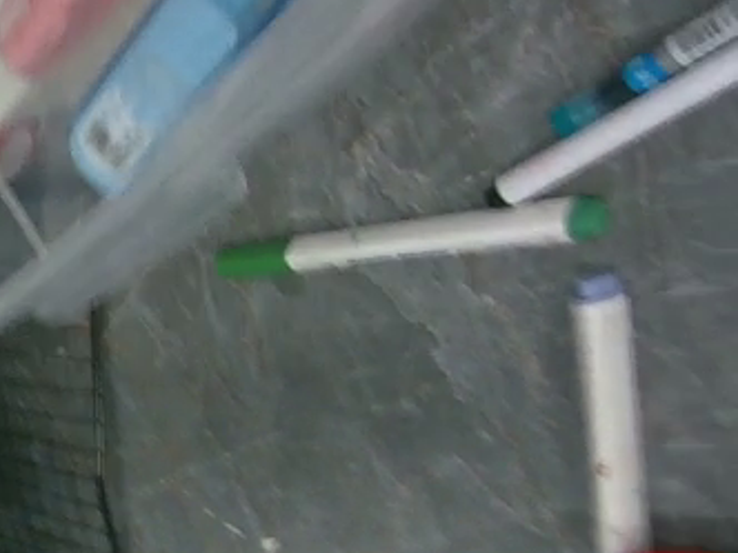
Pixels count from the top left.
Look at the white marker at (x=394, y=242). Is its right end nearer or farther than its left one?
Nearer.
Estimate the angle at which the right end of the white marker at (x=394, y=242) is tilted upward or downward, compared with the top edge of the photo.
Up by 7°.
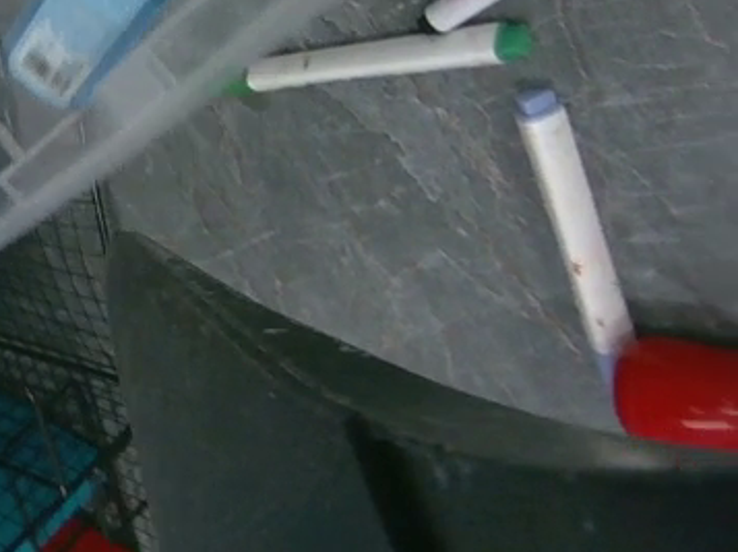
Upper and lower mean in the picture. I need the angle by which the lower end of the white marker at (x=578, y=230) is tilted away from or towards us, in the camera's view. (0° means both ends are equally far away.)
Away by 28°.
